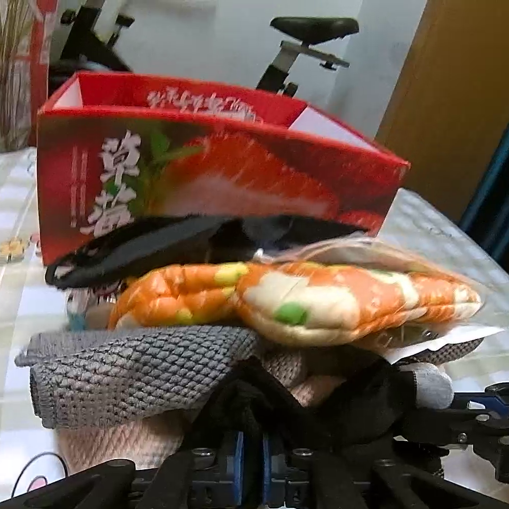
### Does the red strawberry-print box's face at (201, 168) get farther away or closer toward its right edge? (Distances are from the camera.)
farther away

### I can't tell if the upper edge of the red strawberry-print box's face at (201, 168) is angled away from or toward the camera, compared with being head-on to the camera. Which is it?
toward the camera

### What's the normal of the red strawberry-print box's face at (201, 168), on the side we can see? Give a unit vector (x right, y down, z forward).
x=0.29, y=0.56, z=-0.78

